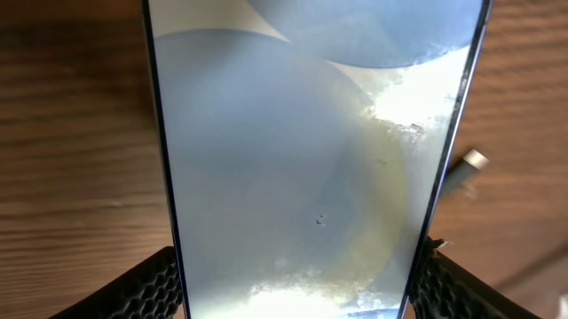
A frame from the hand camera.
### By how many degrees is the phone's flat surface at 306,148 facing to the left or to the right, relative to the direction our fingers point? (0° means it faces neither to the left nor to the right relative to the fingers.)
0°

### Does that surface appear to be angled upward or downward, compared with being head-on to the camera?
down

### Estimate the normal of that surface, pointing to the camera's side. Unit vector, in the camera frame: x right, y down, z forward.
(0.00, 0.40, -0.92)

